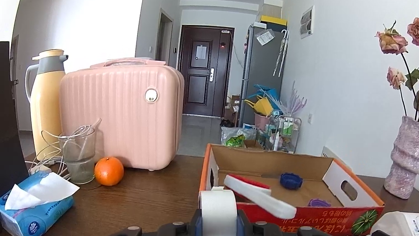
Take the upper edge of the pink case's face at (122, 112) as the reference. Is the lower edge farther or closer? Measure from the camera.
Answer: farther
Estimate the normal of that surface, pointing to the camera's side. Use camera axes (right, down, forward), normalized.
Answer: (-0.01, 0.21, -0.98)
